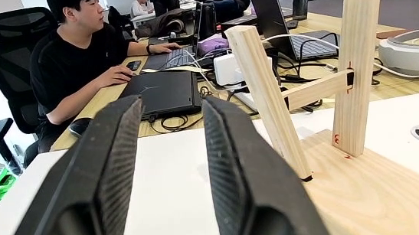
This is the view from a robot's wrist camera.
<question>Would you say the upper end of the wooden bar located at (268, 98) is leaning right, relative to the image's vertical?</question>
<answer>no</answer>
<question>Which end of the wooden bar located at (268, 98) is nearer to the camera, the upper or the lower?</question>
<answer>upper</answer>
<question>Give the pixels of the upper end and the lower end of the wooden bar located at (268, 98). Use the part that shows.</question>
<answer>(238, 24) and (302, 180)</answer>
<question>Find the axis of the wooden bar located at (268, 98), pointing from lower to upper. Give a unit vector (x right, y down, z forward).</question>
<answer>x=-0.40, y=-0.83, z=-0.38</answer>
